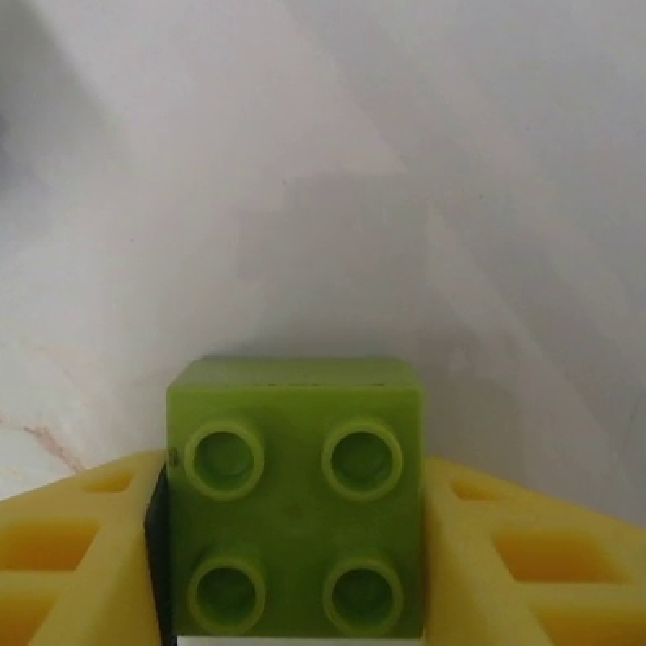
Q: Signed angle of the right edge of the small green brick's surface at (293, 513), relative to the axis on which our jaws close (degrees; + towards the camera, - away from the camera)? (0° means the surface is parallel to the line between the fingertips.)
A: 3
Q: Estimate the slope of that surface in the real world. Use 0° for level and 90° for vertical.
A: 1°
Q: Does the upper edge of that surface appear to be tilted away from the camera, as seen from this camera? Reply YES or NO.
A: NO
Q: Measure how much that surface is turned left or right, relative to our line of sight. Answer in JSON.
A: {"direction": "left", "degrees": 3}
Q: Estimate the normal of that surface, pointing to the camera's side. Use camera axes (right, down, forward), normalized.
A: [0.00, 0.11, -0.99]
